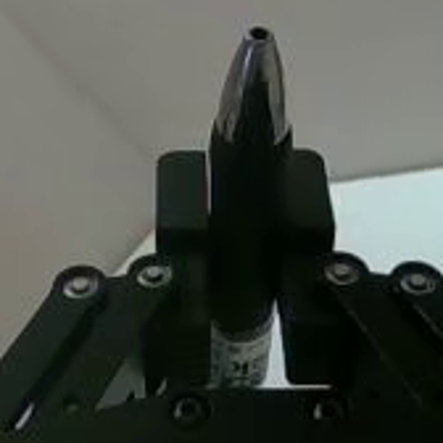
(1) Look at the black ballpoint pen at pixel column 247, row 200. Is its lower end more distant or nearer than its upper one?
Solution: More distant.
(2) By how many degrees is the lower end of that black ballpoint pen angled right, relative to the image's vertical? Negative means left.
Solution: -5
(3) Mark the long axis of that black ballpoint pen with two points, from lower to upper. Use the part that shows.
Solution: column 232, row 385 and column 261, row 27
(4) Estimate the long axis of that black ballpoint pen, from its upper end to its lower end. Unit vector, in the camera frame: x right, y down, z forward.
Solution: [-0.05, 0.74, 0.67]
